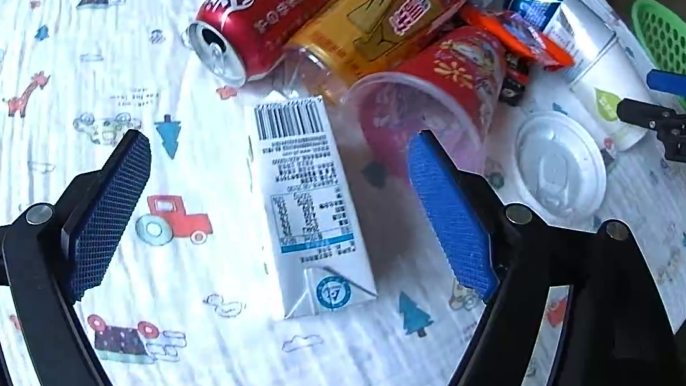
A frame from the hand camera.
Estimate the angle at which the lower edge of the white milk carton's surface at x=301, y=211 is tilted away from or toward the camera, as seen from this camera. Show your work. Normal (right, down, forward): [0.19, -0.32, -0.93]
Result: toward the camera by 16°
